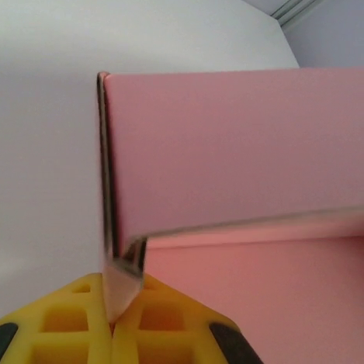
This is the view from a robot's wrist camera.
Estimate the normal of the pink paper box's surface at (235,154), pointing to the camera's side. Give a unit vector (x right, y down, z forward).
x=0.23, y=-0.55, z=-0.80
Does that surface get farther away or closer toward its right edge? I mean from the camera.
farther away
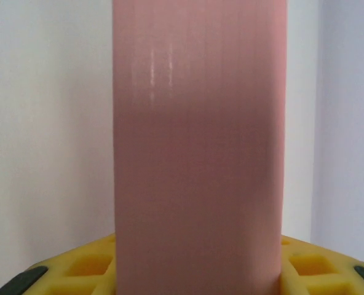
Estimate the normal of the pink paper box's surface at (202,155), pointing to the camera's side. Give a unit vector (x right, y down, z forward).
x=0.01, y=0.07, z=-1.00
